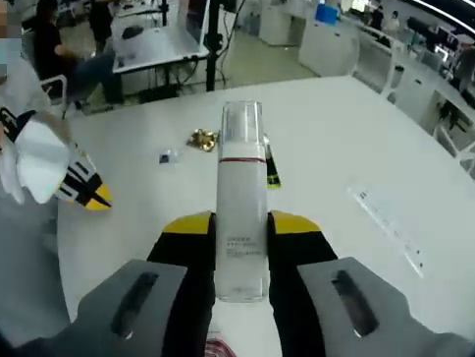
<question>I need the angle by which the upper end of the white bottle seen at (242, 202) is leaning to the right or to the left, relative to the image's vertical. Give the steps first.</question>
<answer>Ends: upper (244, 101); lower (240, 301)
Result: 1° right</answer>
